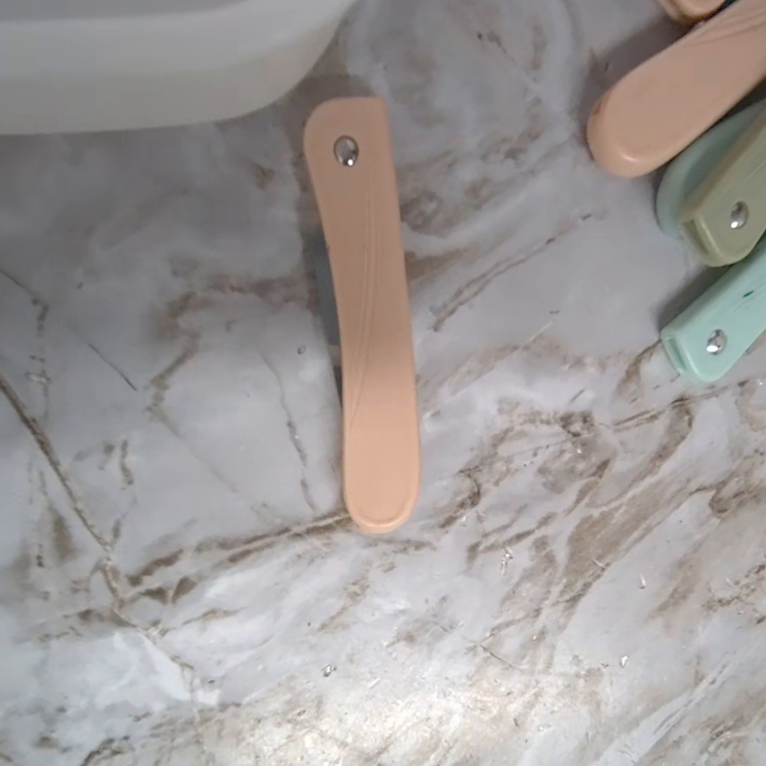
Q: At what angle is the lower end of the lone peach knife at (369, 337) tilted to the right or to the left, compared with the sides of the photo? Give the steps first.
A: Ends: lower (385, 533); upper (348, 97)
Result: 5° right.
